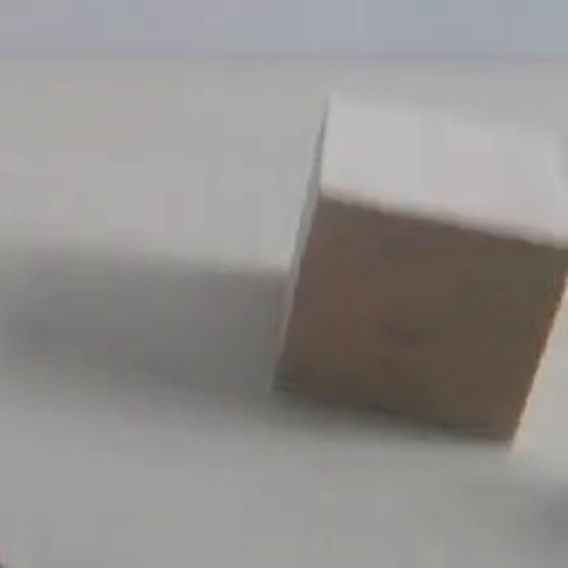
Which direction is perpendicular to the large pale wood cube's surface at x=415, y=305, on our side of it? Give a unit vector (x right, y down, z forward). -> (-0.09, 0.52, -0.85)
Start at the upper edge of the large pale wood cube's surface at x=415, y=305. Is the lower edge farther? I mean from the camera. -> yes
